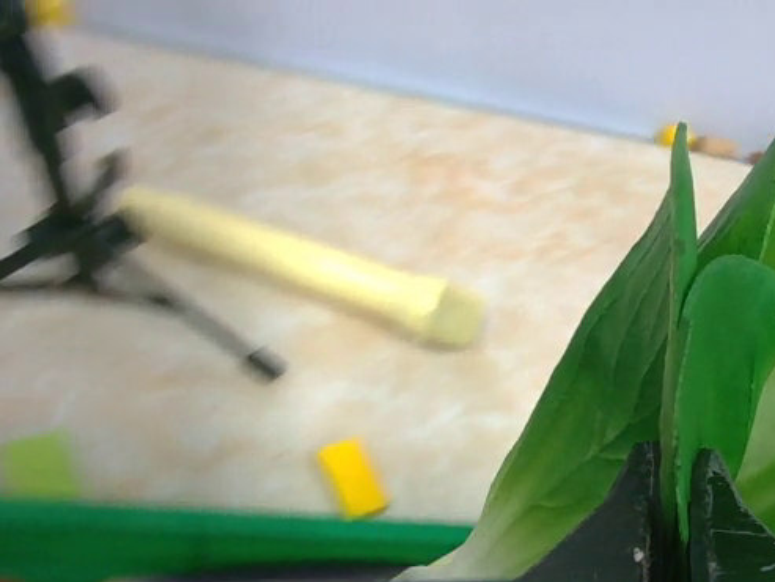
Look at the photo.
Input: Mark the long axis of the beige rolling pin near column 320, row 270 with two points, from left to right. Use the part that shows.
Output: column 118, row 202 and column 481, row 324
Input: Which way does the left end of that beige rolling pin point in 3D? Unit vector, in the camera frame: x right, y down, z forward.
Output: (-0.92, -0.31, 0.24)
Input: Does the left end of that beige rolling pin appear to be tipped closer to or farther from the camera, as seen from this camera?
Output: Farther
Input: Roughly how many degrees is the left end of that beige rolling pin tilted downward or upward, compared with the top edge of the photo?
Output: 19 degrees up
